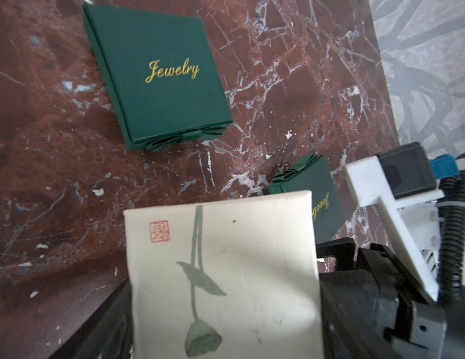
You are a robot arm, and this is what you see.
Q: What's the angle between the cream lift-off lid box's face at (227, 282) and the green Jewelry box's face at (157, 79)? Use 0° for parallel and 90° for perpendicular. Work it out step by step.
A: Normal (right, down, forward): x=-0.03, y=-0.07, z=-1.00
Other normal: x=0.55, y=-0.12, z=-0.82
Result: 36°
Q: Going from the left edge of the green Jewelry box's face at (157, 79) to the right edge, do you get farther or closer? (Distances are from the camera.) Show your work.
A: Normal (right, down, forward): x=0.55, y=-0.12, z=-0.82
Result: farther
